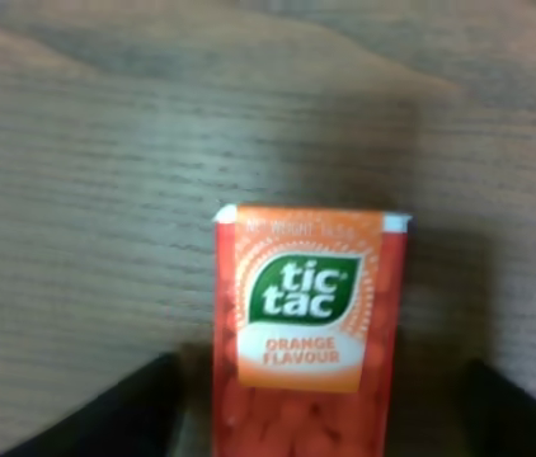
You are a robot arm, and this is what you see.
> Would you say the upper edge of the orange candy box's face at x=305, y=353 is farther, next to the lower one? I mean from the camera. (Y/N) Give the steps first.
Normal (right, down, forward): (-0.13, 0.14, -0.98)
Result: N
